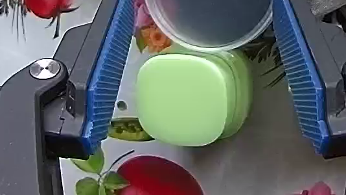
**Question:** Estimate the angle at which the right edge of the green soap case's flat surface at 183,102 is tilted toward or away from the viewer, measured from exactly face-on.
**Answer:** toward the viewer by 22 degrees

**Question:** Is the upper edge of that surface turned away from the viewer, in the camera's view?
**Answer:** no

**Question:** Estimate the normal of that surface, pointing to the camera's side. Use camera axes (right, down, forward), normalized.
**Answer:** [-0.39, 0.18, -0.90]

